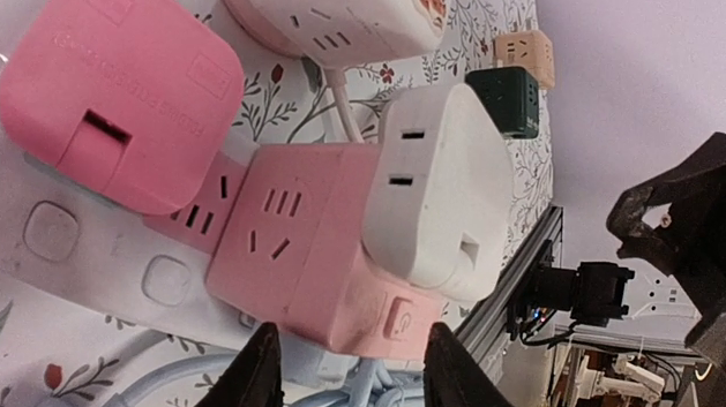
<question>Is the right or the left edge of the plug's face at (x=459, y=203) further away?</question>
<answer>right</answer>
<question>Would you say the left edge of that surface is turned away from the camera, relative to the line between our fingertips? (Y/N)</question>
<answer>N</answer>
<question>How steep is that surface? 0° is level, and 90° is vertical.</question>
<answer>1°</answer>
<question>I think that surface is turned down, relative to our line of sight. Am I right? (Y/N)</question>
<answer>Y</answer>
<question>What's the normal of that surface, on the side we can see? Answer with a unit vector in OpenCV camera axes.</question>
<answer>[0.76, 0.09, -0.65]</answer>
